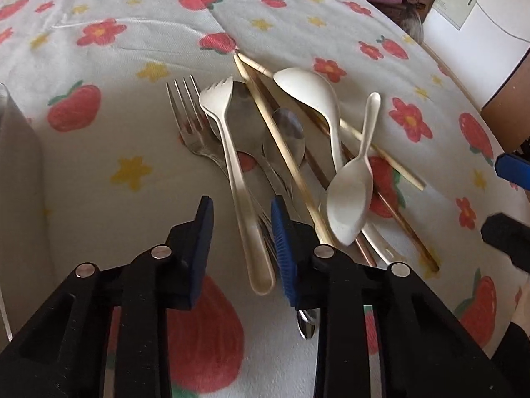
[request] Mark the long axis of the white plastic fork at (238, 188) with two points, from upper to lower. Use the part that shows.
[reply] (212, 81) and (266, 294)
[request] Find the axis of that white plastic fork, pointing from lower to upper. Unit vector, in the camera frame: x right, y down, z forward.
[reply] [-0.26, -0.96, 0.03]
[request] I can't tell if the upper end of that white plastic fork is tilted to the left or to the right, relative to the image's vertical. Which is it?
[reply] left
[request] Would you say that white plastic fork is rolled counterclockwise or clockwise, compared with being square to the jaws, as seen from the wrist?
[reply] CCW
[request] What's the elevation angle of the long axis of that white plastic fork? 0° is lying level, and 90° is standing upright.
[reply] 15°
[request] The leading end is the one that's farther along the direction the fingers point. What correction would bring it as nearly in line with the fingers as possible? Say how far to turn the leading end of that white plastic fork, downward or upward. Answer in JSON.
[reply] {"turn": "down", "degrees": 58}
